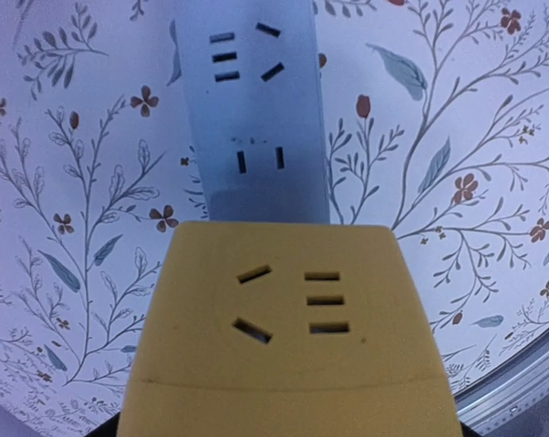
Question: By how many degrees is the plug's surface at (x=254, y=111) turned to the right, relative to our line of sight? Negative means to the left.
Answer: -4

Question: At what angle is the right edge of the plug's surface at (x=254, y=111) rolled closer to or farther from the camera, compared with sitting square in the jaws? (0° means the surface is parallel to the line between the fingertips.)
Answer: farther by 1°

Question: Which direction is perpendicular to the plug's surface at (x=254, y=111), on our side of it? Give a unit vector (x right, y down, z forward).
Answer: (-0.01, 0.43, -0.90)

